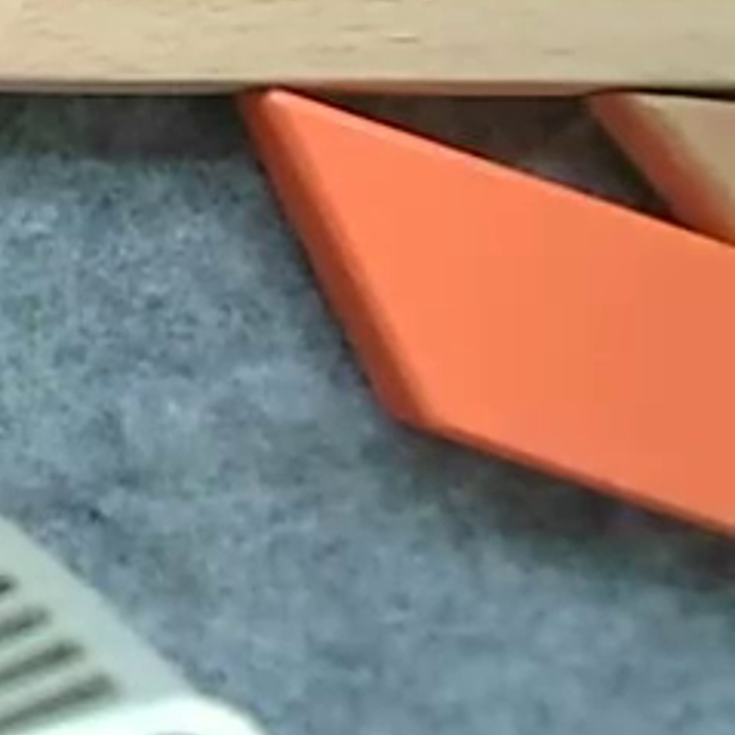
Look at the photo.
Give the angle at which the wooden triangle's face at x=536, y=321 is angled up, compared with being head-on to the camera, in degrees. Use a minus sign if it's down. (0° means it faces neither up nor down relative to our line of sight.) -3
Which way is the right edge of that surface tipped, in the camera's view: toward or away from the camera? Away
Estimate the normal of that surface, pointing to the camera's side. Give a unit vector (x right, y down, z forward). (0.38, 0.08, -0.92)
